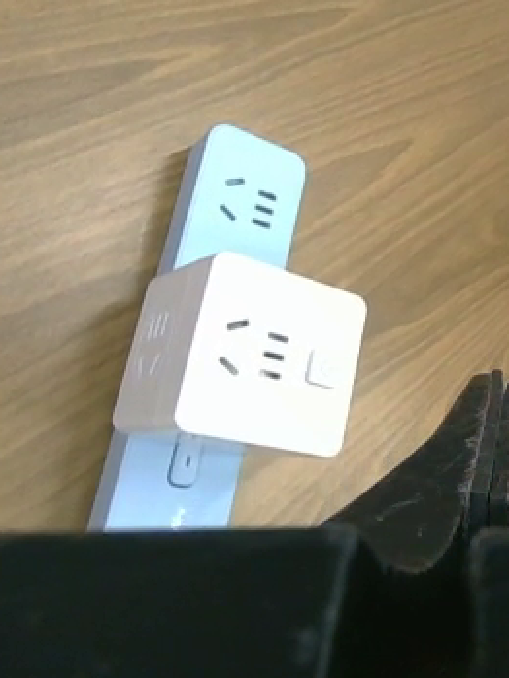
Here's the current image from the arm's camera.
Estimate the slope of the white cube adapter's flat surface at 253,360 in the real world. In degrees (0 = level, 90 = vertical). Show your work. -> Normal (right, down, forward): (0.40, -0.09, -0.91)
Up: (0.40, -0.08, -0.91)
Result: 1 deg
